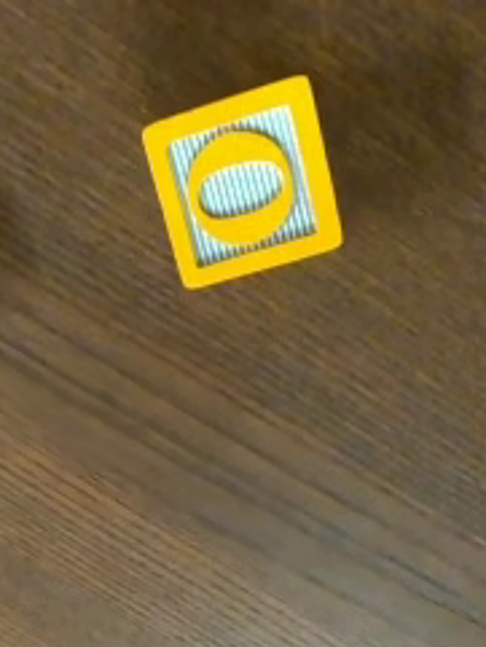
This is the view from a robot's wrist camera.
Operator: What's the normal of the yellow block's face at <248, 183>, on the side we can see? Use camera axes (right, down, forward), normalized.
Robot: (0.03, 0.17, -0.98)
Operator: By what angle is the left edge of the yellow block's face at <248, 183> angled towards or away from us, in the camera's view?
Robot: towards us by 2°
